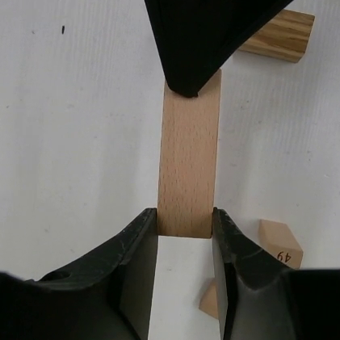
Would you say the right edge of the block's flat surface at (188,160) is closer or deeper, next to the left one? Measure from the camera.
closer
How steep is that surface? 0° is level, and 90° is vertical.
0°
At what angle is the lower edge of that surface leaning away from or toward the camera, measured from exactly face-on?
3° away
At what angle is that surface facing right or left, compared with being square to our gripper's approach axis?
10° left
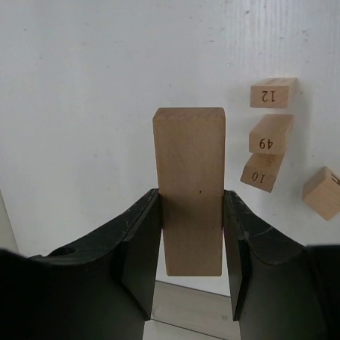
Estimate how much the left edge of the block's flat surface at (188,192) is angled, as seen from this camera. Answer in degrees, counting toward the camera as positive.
-6
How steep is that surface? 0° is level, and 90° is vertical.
18°
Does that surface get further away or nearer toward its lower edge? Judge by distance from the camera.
further away
